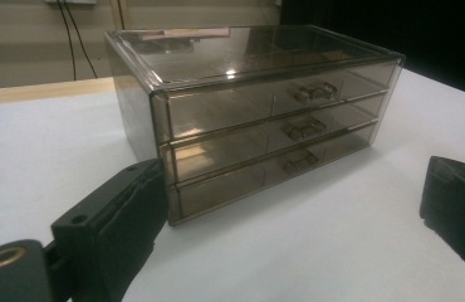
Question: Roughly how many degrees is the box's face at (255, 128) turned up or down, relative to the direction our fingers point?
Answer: down by 21°

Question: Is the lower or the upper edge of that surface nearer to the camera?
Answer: upper

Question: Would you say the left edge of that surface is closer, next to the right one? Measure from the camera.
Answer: yes

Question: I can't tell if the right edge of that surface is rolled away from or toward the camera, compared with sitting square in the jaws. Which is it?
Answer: away

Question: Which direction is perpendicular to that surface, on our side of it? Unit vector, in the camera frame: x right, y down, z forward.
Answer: x=0.49, y=0.51, z=-0.71

